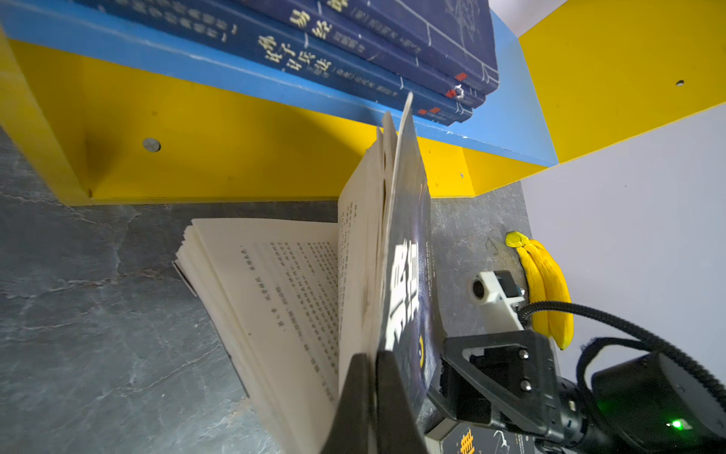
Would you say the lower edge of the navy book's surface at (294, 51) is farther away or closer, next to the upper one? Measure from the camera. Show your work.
Normal (right, down, forward): [0.13, 0.99, -0.03]
Result: farther away

